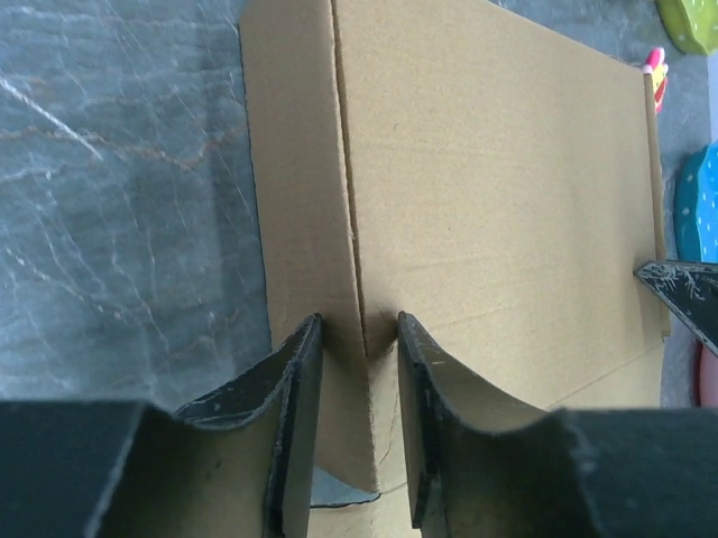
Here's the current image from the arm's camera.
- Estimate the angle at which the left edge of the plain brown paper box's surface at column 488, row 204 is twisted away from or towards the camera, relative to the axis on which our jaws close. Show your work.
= Normal (right, down, forward): (0.60, -0.03, -0.80)
Line between the fingertips: (1.00, -0.01, -0.02)
Result: Towards by 38 degrees
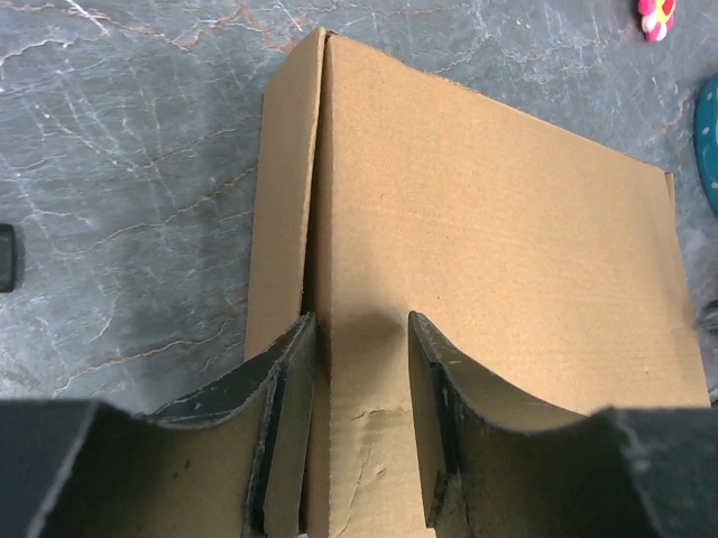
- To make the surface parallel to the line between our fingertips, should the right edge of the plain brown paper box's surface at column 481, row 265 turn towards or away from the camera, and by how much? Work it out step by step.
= Normal (right, down, forward): (0.51, -0.16, -0.85)
Line between the fingertips: (1.00, -0.01, -0.02)
Result: Turn it towards the camera by 31 degrees
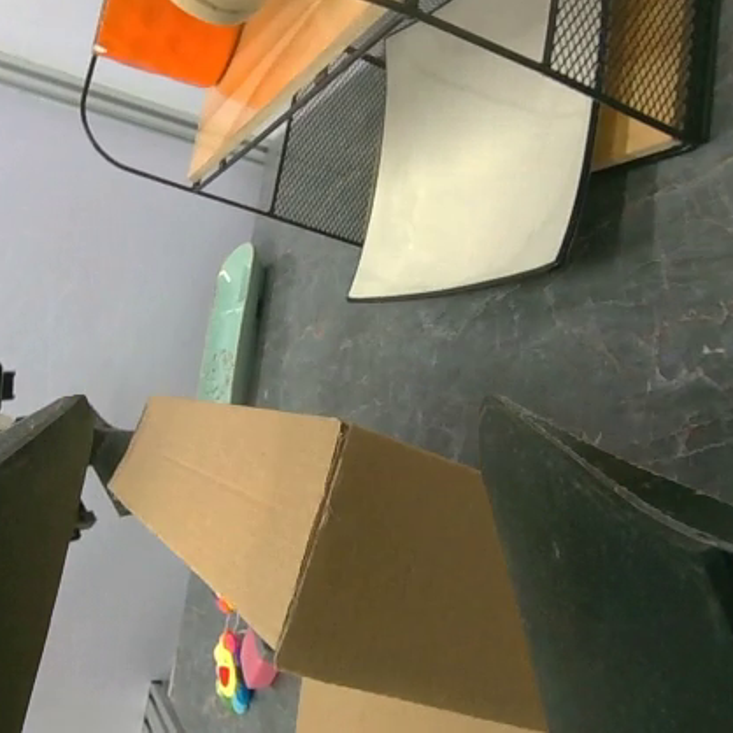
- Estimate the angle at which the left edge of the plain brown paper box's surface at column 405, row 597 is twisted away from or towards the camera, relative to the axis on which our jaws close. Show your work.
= Normal (right, down, forward): (0.47, -0.06, -0.88)
Line between the fingertips: (0.99, -0.01, 0.11)
Result: Towards by 22 degrees
